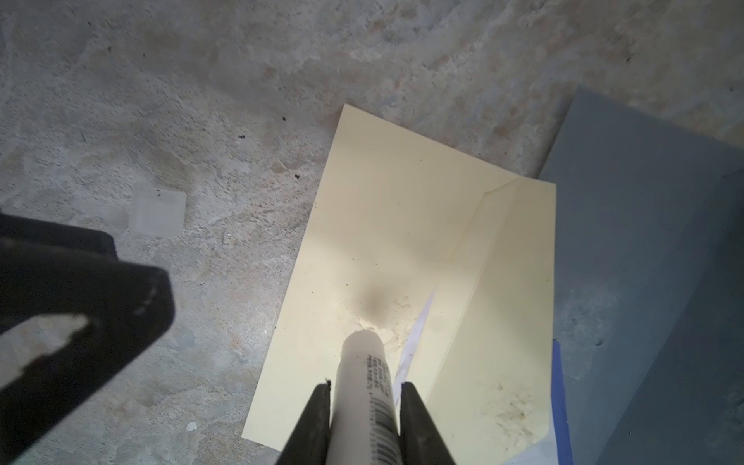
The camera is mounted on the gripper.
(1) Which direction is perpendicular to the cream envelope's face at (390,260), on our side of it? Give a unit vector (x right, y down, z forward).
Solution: x=-0.01, y=0.10, z=-0.99
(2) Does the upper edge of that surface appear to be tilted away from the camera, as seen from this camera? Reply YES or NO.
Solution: NO
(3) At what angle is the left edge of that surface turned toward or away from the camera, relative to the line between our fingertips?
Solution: Away by 4 deg
